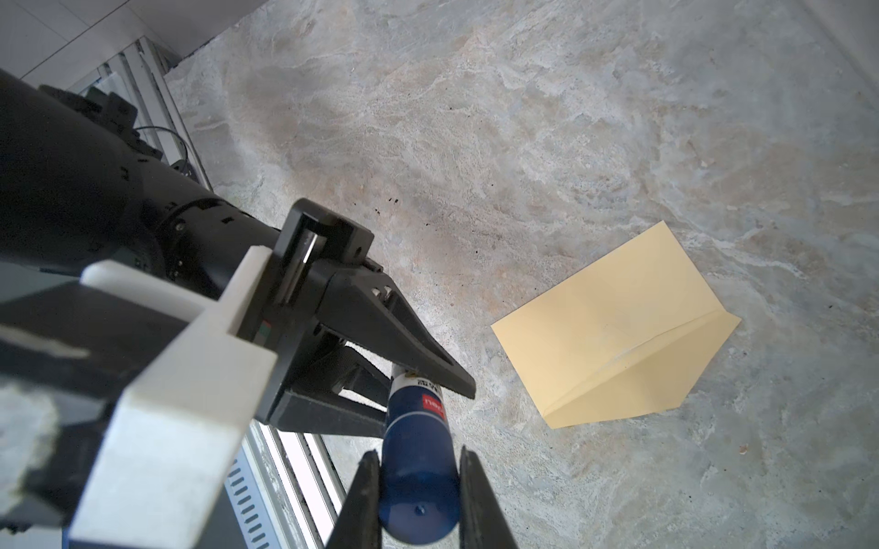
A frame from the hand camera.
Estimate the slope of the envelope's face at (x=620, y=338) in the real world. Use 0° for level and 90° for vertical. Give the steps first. Normal (right, down, forward): x=-0.09, y=-0.17, z=-0.98
Up: x=-0.09, y=-0.17, z=-0.98
Result: 0 degrees.
